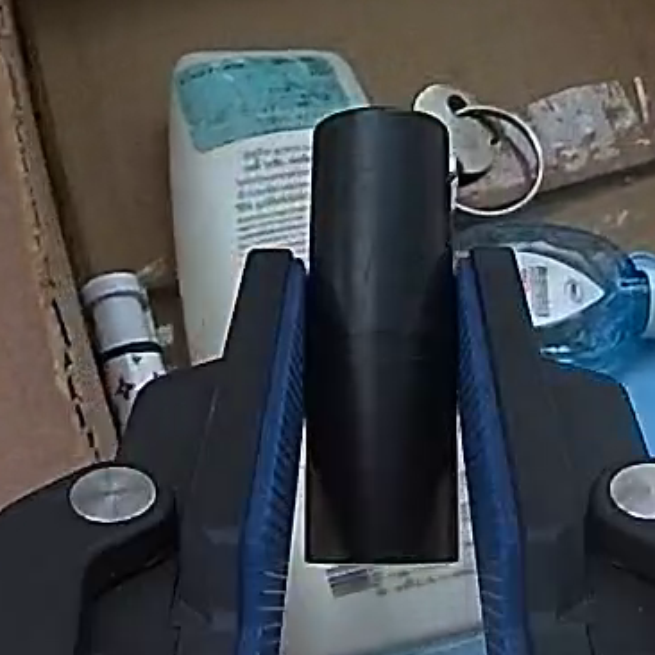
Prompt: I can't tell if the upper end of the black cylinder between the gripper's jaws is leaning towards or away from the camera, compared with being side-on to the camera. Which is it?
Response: away

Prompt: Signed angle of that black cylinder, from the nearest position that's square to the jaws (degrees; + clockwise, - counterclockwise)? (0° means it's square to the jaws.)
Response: 2

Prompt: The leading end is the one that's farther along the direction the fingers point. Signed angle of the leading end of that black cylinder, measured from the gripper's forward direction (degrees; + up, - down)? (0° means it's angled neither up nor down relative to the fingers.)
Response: 49

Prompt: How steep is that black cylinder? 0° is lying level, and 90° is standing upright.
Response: 11°

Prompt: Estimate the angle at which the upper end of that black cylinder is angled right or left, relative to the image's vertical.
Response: right by 2°

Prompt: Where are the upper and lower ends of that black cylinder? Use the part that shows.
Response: (389, 108) and (377, 563)

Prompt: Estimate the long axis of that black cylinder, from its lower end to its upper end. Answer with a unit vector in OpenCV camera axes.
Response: x=0.04, y=-0.99, z=0.14

